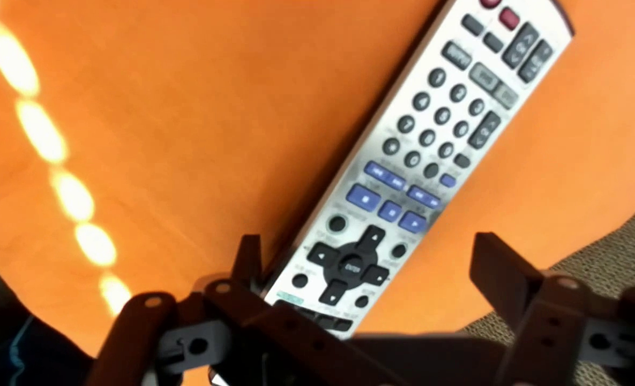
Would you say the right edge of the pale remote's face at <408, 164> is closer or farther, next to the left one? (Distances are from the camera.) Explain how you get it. Normal (right, down, forward): [0.29, 0.42, -0.86]
Result: Farther
